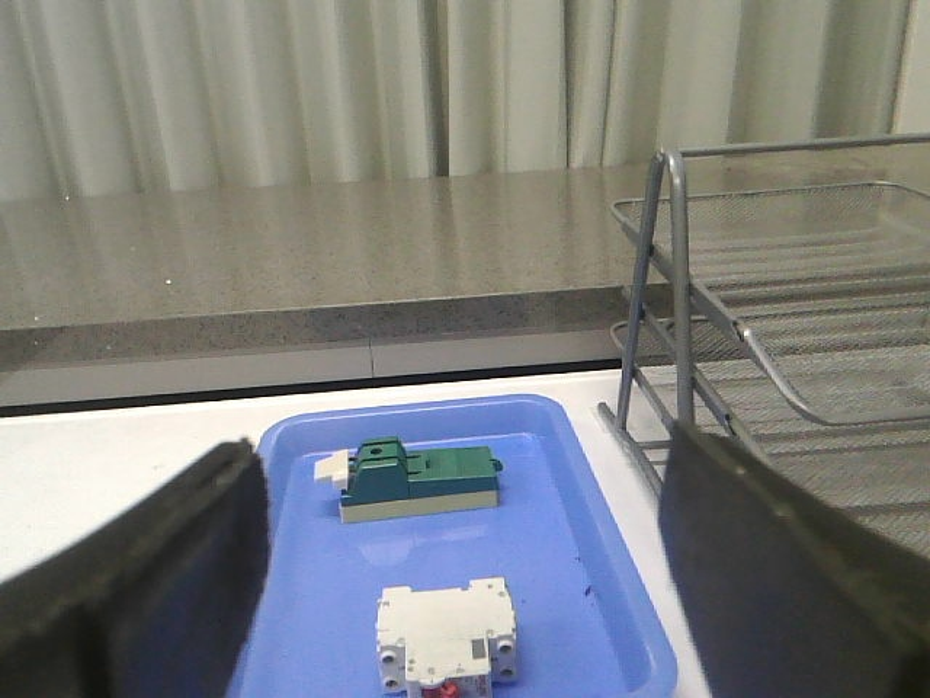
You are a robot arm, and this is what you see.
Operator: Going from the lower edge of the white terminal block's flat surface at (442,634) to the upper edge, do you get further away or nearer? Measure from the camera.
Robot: Further away.
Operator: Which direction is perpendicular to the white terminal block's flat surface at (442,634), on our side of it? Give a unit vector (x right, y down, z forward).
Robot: [-0.05, -0.89, -0.45]
